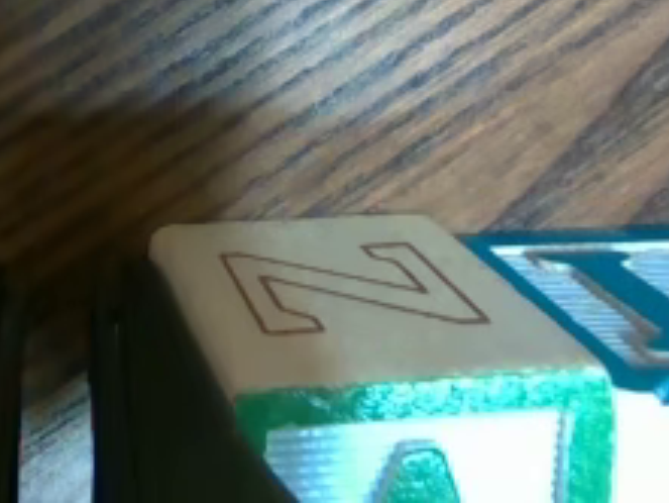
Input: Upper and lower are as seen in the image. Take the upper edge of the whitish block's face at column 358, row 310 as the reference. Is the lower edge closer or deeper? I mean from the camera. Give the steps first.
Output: Normal (right, down, forward): x=0.07, y=-0.91, z=-0.41
Result: Closer.
